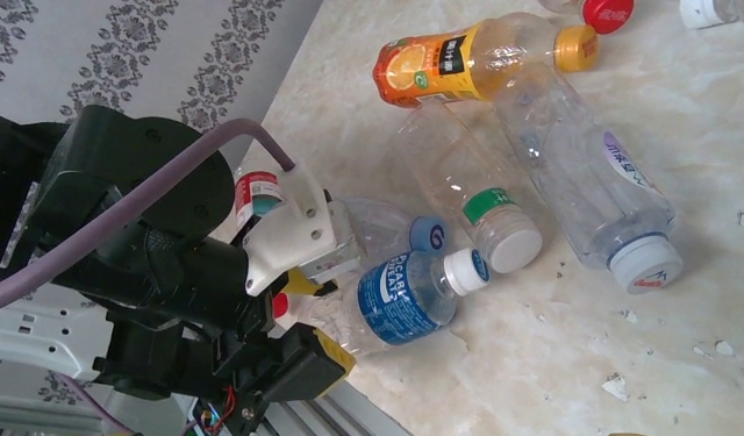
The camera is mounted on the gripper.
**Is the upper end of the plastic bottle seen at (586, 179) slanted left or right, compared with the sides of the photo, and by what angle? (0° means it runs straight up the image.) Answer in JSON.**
{"direction": "left", "degrees": 34}

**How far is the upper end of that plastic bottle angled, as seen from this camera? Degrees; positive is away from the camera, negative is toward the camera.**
41

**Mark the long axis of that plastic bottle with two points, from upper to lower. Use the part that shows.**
(516, 74) and (658, 288)

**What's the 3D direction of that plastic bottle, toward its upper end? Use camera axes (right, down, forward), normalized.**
(-0.15, -0.70, 0.70)

